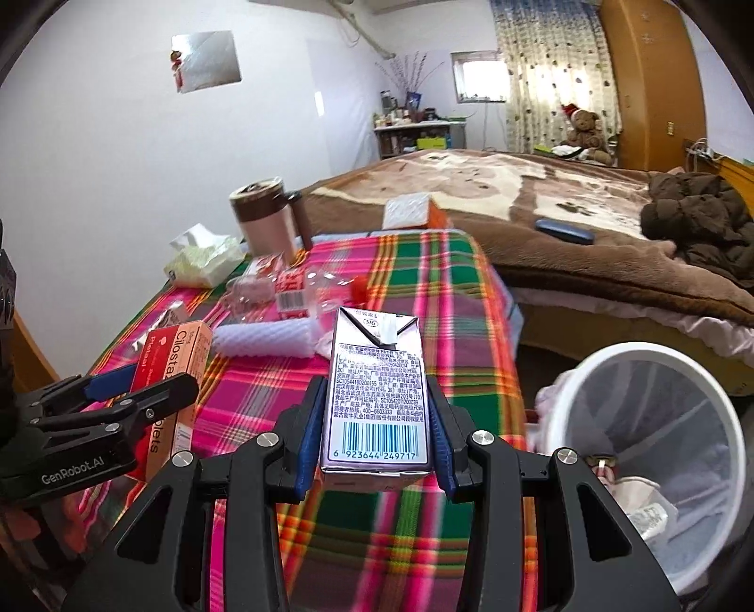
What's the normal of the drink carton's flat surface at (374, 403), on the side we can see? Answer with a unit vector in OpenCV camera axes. [0.13, -0.67, -0.73]
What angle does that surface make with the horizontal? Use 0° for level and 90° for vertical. 20 degrees.
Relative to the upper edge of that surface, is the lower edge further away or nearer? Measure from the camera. Nearer.
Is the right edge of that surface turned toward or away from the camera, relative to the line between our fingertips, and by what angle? 6 degrees away.
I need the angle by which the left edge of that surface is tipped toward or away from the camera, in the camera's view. 8 degrees toward.
